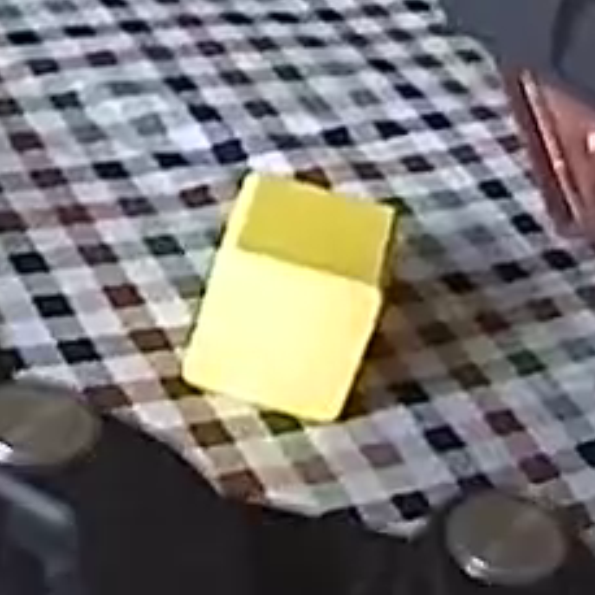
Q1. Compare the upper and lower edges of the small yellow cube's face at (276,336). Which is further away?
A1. lower

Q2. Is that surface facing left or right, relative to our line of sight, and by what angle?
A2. 10° left

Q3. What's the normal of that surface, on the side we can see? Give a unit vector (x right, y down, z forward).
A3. (-0.14, 0.54, -0.83)

